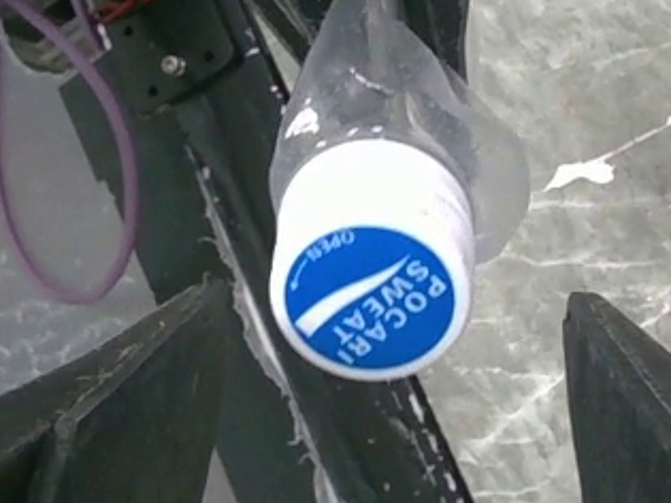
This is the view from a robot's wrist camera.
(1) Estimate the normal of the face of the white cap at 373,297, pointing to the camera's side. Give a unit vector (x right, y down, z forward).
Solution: [-0.05, 0.42, -0.91]
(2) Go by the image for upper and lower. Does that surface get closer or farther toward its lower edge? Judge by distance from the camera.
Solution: Farther
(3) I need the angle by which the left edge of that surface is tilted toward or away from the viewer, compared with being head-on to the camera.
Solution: 0°
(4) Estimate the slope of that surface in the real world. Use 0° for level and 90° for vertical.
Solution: 33°
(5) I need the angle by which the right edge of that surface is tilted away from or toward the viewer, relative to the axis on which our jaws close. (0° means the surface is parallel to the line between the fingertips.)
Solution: 3° away
